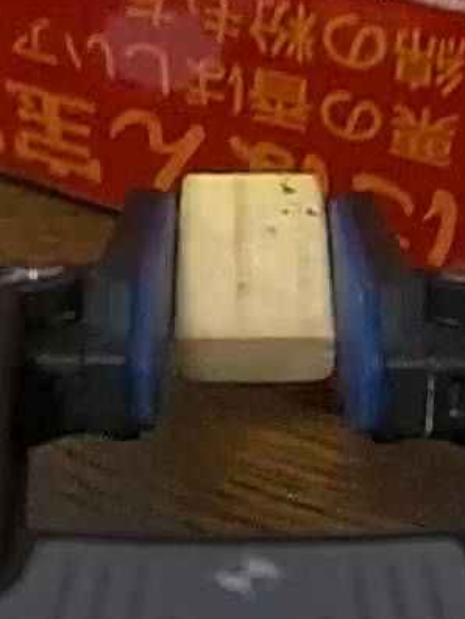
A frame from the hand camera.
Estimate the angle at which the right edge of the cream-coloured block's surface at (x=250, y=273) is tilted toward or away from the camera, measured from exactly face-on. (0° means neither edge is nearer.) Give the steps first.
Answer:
Normal (right, down, forward): [-0.02, -0.57, -0.82]
Result: toward the camera by 1 degree
